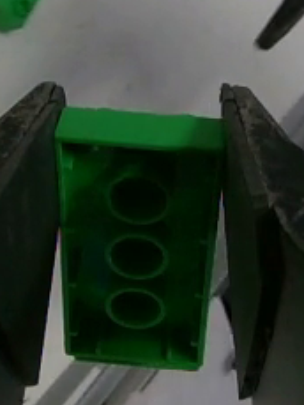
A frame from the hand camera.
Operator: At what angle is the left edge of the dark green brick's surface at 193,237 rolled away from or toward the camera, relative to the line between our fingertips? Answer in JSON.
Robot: {"direction": "away", "degrees": 3}
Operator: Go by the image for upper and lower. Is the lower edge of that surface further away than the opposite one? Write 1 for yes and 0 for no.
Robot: 1
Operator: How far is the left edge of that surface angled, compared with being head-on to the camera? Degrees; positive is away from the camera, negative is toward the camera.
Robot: 2
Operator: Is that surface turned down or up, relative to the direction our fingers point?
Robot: up
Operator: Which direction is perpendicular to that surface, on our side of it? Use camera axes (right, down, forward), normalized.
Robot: [-0.08, 0.63, -0.77]
